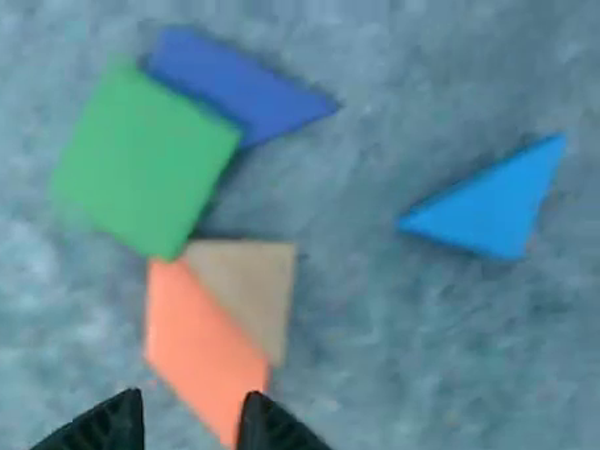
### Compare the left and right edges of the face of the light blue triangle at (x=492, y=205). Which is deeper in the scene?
The right edge

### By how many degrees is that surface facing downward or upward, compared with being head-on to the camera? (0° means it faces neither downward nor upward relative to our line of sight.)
3 degrees downward

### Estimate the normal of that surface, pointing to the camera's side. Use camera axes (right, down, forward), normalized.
(0.23, 0.06, -0.97)

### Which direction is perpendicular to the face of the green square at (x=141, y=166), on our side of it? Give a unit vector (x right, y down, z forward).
(0.24, 0.06, -0.97)

